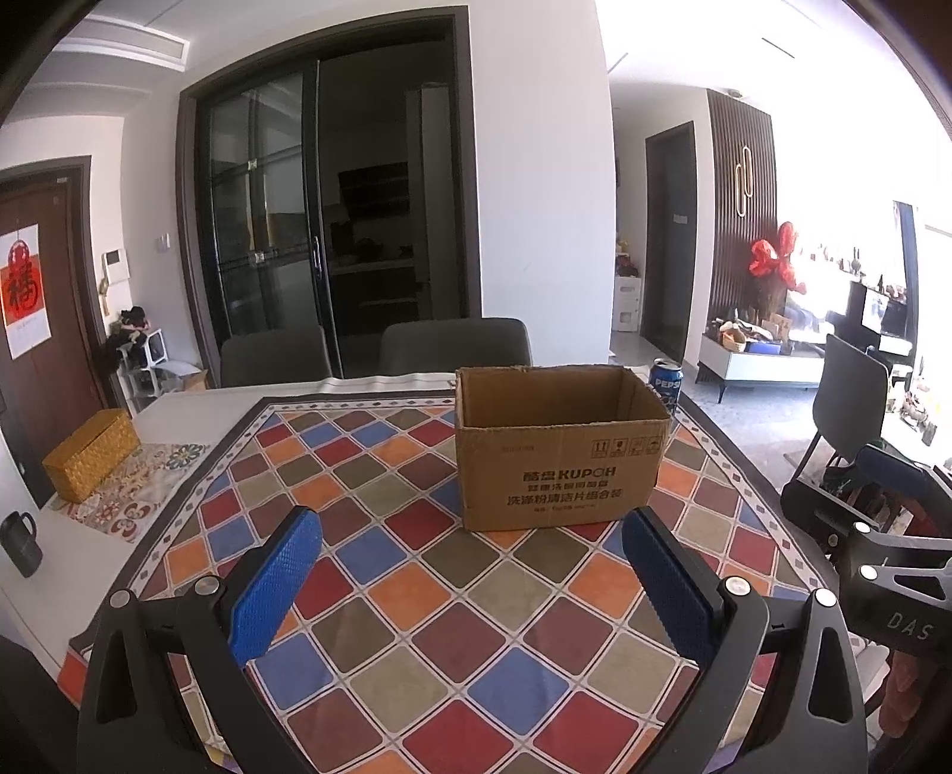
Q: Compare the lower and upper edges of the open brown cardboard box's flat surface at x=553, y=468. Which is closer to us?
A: The upper edge.
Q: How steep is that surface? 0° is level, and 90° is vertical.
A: 88°.
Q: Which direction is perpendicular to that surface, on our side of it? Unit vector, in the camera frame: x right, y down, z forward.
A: x=0.01, y=0.45, z=-0.89
